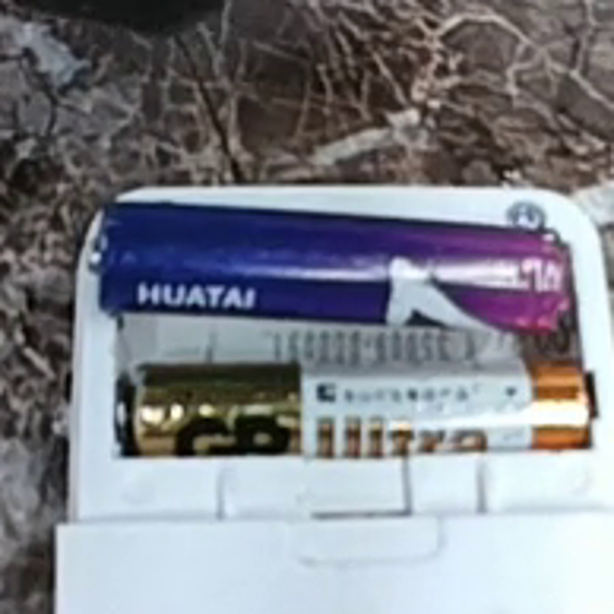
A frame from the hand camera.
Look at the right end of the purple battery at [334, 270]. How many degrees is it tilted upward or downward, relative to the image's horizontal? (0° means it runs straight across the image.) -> Downward by 4 degrees.
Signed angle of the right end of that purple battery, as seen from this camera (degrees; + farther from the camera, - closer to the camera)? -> 3
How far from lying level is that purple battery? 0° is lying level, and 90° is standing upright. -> 1 degree.
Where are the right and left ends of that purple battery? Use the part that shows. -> [572, 288] and [96, 256]
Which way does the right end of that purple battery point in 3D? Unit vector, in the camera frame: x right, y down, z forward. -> x=1.00, y=0.06, z=0.02
